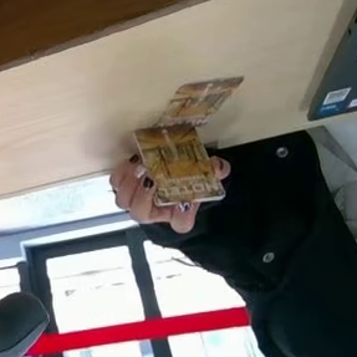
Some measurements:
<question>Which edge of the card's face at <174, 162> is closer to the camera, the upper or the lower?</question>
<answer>lower</answer>
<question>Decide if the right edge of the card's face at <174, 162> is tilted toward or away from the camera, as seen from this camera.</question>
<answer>away</answer>
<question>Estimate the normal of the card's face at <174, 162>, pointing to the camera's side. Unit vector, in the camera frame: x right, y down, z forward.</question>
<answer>(0.30, -0.60, -0.74)</answer>
